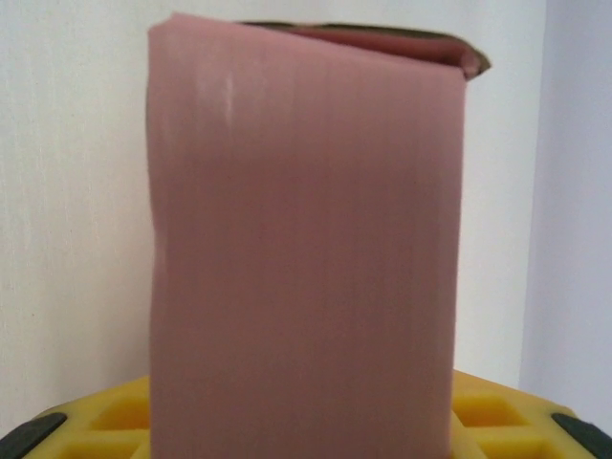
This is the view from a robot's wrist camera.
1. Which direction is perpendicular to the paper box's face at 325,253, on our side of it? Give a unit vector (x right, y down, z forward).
(0.15, 0.06, -0.99)
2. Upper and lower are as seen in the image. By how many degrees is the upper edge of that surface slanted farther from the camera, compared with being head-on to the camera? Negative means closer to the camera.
-7
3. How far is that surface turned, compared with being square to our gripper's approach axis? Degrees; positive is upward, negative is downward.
22
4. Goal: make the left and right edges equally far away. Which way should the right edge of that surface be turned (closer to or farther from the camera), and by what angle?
Turn it closer to the camera by 12 degrees.
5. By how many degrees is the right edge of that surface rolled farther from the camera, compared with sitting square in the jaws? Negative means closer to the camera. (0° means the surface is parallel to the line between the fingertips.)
9
